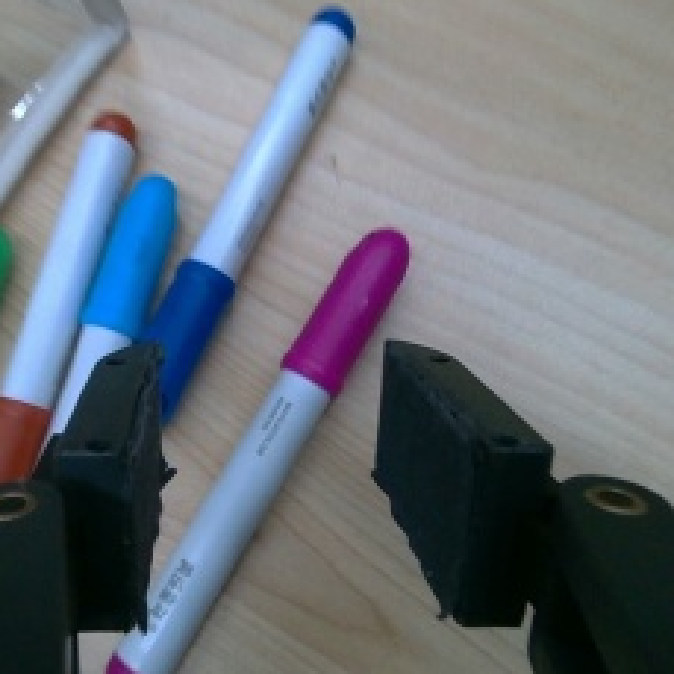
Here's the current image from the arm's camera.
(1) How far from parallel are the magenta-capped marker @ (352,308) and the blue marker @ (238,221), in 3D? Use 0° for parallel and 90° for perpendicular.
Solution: 8°.
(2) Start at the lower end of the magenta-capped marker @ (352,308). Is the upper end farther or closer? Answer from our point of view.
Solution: Farther.
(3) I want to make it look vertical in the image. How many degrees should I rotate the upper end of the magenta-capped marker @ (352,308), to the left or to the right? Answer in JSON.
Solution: {"turn": "left", "degrees": 32}
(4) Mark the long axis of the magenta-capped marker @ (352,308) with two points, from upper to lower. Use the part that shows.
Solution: (399,232) and (307,381)
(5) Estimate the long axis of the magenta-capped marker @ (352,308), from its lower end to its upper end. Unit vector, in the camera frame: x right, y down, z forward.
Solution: [0.51, -0.83, 0.23]
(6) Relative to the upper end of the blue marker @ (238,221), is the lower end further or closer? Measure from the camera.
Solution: Closer.
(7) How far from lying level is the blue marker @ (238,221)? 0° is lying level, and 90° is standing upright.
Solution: 2°.
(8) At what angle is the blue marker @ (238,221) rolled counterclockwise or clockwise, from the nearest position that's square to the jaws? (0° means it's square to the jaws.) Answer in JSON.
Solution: {"direction": "CW", "degrees": 29}
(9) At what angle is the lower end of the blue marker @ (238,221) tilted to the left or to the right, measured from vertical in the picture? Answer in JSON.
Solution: {"direction": "left", "degrees": 27}
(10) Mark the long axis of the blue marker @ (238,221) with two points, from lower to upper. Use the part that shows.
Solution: (144,407) and (345,13)
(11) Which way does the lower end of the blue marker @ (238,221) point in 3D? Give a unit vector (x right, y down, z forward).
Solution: [-0.39, 0.88, -0.29]
